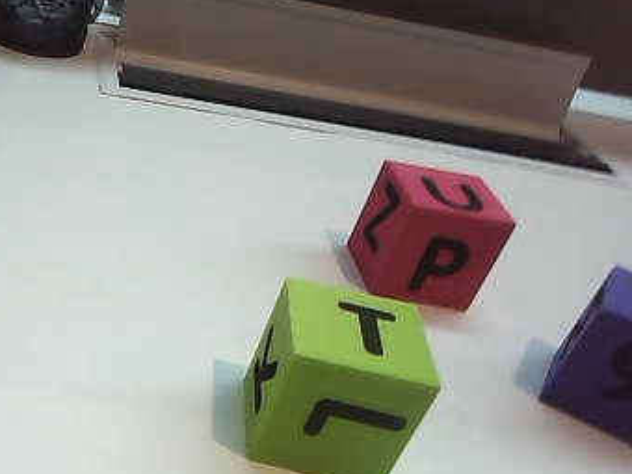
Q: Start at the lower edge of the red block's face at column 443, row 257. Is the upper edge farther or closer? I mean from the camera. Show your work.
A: Normal (right, down, forward): x=0.20, y=0.48, z=-0.85
Result: closer
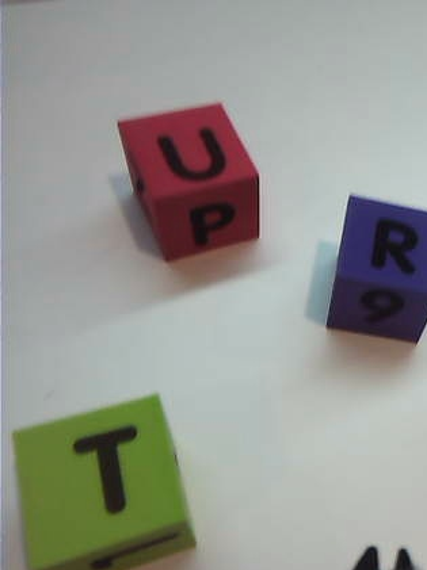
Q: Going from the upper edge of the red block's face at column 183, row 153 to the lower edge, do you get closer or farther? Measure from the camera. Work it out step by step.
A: Normal (right, down, forward): x=-0.06, y=-0.53, z=-0.85
Result: closer
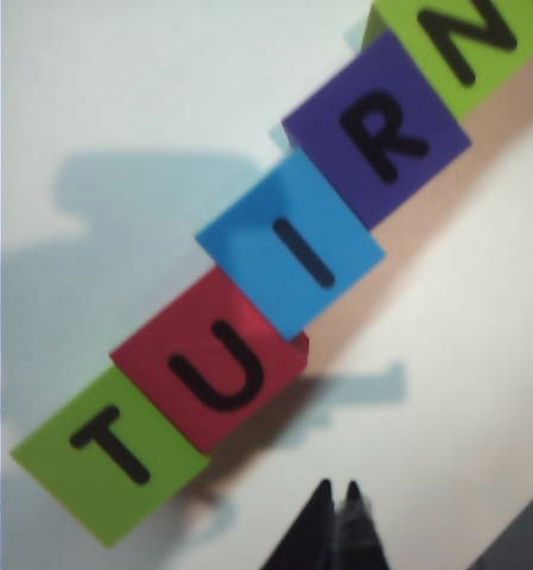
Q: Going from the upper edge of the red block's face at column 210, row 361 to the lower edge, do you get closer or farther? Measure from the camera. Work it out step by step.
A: Normal (right, down, forward): x=-0.08, y=0.13, z=-0.99
Result: farther
